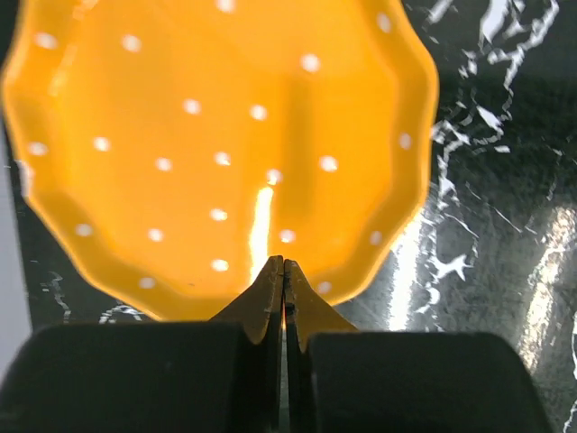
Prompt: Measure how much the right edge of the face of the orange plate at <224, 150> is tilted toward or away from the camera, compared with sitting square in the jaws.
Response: 7° toward the camera

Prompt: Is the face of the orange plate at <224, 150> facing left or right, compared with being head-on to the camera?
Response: Left

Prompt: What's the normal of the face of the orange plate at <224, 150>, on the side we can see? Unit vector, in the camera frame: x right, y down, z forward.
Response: x=-0.12, y=0.24, z=-0.96

